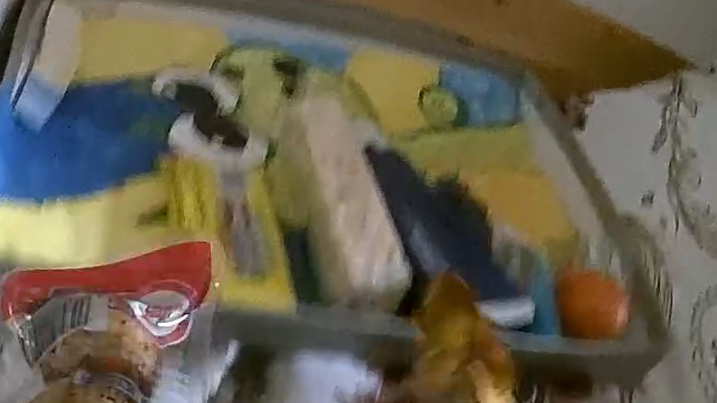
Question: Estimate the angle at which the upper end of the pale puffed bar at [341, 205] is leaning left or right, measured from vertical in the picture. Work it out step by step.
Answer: Ends: upper [305, 96]; lower [371, 316]
Result: left by 17°

